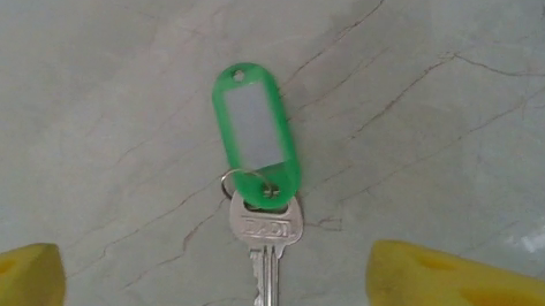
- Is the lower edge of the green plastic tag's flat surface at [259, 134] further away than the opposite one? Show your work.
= Normal (right, down, forward): x=-0.22, y=0.20, z=-0.95
Result: yes
